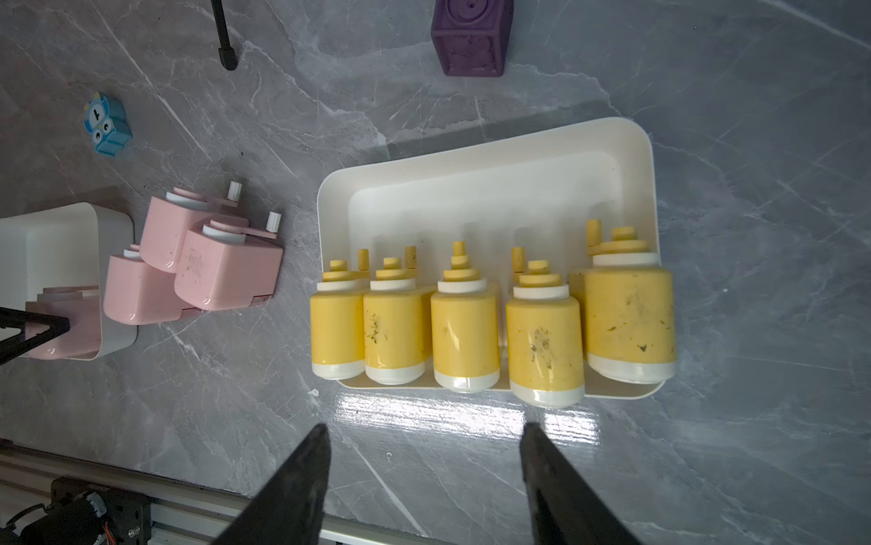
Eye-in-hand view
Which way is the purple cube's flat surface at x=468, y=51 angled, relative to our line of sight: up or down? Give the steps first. Normal (right, down, forward): [-0.20, 0.98, 0.02]
Result: Down
